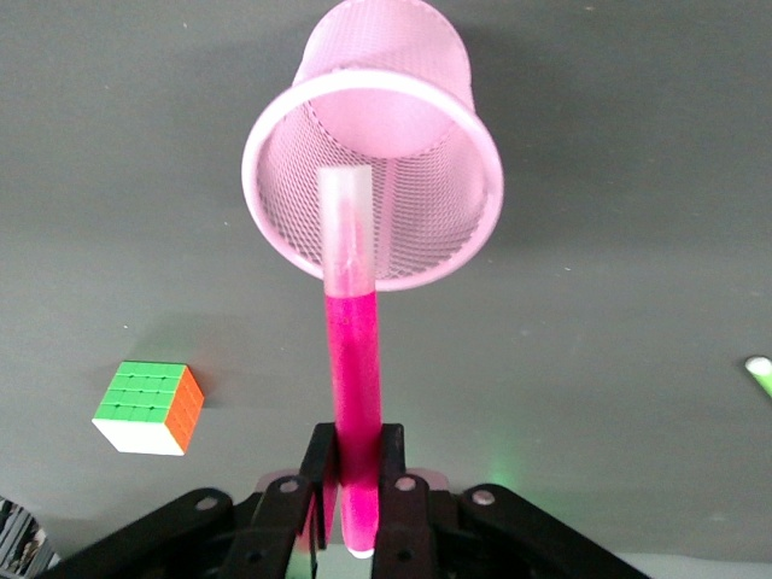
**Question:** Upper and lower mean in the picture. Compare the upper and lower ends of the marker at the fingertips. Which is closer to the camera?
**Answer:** Upper.

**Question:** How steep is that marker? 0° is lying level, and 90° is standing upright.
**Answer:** 28 degrees.

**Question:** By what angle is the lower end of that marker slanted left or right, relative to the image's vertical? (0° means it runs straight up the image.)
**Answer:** 4 degrees right.

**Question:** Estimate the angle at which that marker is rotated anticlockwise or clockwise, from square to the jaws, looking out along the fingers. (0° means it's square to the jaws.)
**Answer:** 1 degree anticlockwise.

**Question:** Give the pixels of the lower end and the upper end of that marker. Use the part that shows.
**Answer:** [366, 557] and [341, 165]

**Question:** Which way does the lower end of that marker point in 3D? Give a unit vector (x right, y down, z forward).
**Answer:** (0.04, 0.95, 0.31)

